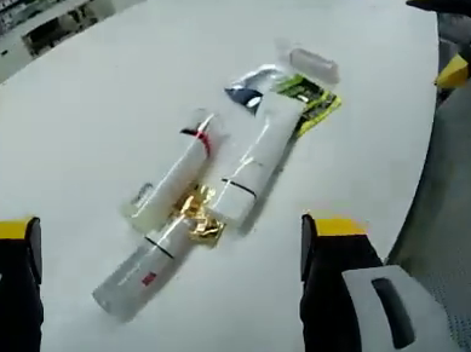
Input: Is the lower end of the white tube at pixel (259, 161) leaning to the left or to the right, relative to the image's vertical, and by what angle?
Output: 29 deg left.
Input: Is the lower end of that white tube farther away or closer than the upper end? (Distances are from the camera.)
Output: Closer.
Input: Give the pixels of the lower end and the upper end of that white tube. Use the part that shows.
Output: (222, 221) and (291, 97)
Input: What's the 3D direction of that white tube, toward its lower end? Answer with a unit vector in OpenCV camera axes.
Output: x=-0.46, y=0.74, z=-0.49
